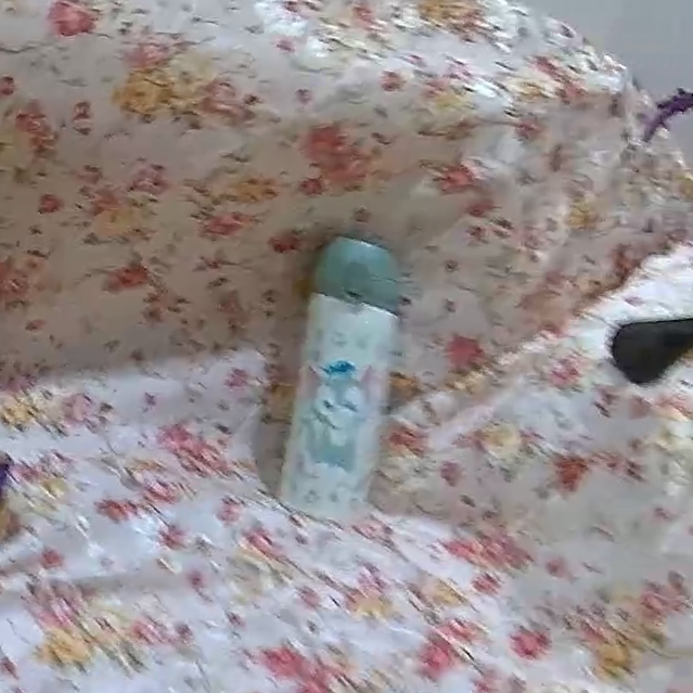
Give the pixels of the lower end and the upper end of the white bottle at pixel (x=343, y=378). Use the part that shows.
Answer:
(x=322, y=517) and (x=355, y=238)
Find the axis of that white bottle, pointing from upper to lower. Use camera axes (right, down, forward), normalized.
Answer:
[-0.16, 0.99, 0.00]
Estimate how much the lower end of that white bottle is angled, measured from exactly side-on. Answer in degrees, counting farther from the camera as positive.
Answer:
3
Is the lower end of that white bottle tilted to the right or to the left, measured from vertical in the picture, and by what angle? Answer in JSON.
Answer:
{"direction": "left", "degrees": 7}
